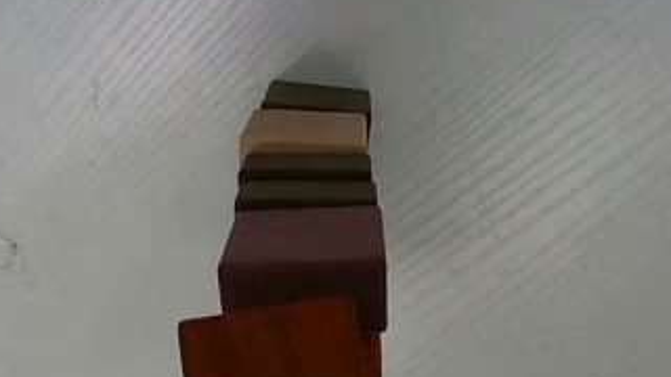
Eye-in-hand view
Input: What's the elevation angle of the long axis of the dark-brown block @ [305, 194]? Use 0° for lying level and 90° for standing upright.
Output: 1°
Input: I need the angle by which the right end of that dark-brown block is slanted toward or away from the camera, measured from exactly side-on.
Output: 3° toward the camera
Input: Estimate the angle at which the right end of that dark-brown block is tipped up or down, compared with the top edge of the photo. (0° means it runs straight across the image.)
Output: 3° up
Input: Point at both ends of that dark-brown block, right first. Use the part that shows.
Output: [376, 191] and [235, 197]
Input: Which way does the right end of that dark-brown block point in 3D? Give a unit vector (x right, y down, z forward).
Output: [1.00, -0.04, -0.03]
